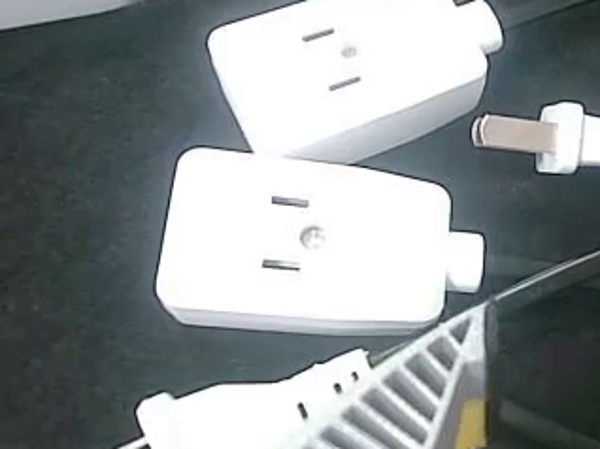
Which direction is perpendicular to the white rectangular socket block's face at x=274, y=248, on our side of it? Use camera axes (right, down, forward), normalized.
x=-0.03, y=-0.28, z=-0.96
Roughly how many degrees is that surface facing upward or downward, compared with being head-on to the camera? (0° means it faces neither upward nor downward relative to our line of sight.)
up by 15 deg
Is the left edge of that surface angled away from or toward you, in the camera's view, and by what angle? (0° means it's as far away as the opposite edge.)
away by 3 deg
